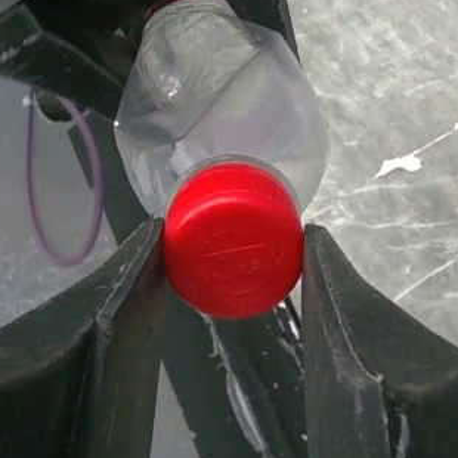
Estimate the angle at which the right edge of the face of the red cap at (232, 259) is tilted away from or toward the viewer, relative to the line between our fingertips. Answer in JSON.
{"direction": "away", "degrees": 4}
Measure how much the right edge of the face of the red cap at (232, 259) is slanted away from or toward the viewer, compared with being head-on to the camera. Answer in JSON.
{"direction": "away", "degrees": 2}
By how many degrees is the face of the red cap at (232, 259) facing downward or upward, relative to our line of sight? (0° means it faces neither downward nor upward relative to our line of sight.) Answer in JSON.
{"direction": "down", "degrees": 29}
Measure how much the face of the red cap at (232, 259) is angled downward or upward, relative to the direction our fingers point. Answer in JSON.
{"direction": "up", "degrees": 30}
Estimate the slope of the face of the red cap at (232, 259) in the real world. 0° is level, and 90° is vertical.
42°
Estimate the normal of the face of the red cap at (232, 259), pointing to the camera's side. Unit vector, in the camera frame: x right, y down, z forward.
x=0.03, y=0.44, z=-0.90
